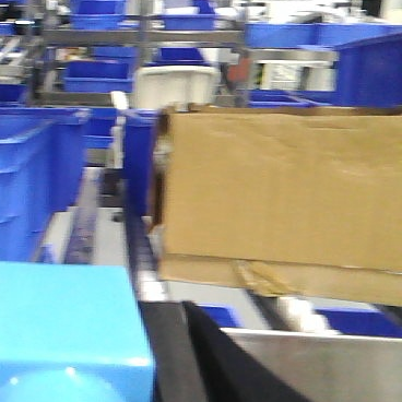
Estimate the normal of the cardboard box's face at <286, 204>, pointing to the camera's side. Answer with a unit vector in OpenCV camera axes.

(0.04, 0.18, -0.98)

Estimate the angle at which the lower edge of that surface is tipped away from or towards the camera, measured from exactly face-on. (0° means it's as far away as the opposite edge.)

Away from the camera by 11°

